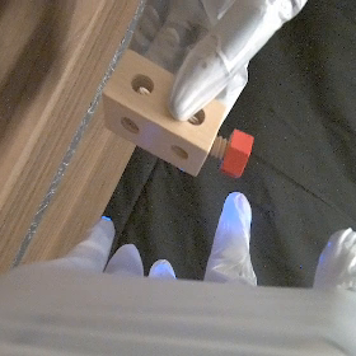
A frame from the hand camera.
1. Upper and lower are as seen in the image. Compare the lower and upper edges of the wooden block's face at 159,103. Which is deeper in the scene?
The upper edge.
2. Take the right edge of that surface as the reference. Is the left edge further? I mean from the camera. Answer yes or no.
No.
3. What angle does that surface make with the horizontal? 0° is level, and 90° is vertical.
87°.
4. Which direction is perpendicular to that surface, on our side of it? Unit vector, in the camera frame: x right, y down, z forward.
(0.18, -0.40, -0.90)
